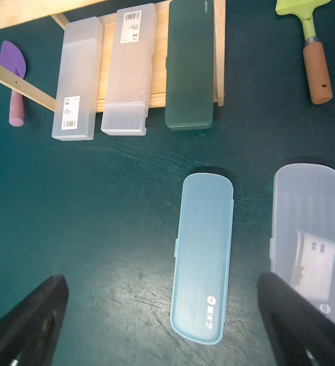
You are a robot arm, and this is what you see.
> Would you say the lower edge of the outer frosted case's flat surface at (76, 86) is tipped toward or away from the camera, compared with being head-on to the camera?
Toward the camera
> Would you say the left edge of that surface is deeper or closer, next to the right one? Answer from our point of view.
Deeper
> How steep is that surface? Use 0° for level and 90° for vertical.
4 deg
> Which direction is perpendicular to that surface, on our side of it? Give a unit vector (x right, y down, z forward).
[-0.17, -0.15, -0.98]
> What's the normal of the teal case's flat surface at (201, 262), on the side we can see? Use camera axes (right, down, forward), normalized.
[-0.19, -0.13, -0.97]
